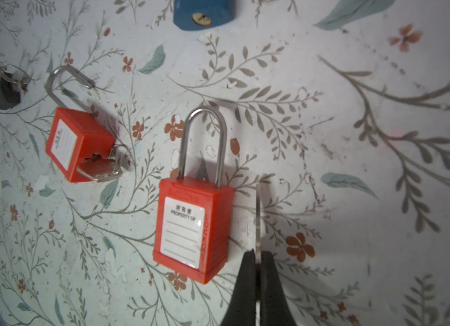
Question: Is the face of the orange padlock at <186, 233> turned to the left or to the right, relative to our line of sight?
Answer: to the left

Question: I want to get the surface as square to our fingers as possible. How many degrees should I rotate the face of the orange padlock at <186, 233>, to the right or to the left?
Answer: turn it to the right by 24 deg

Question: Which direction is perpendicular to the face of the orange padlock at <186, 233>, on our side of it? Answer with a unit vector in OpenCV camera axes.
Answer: (-0.52, 0.03, -0.85)

